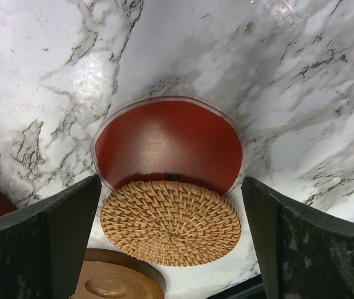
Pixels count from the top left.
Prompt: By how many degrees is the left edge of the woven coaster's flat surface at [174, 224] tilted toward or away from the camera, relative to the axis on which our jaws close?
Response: 3° away

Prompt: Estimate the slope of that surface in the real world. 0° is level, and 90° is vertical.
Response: 2°

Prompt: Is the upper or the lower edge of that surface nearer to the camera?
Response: Upper

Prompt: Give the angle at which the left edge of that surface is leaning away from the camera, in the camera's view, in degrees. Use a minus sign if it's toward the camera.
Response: 6

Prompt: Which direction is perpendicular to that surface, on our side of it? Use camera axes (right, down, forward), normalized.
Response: x=-0.05, y=0.60, z=-0.80

